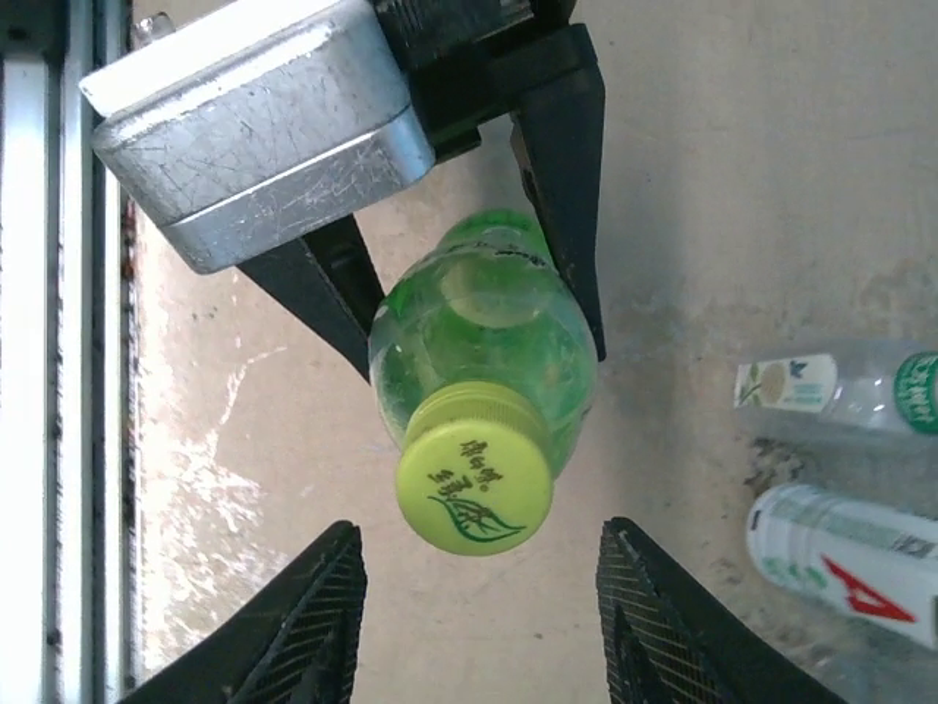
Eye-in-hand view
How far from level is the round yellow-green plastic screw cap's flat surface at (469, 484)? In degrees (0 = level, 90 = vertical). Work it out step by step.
Normal (right, down, forward): x=-0.05, y=0.33, z=-0.94
Up: x=0.18, y=-0.06, z=-0.98
Result: 26 deg

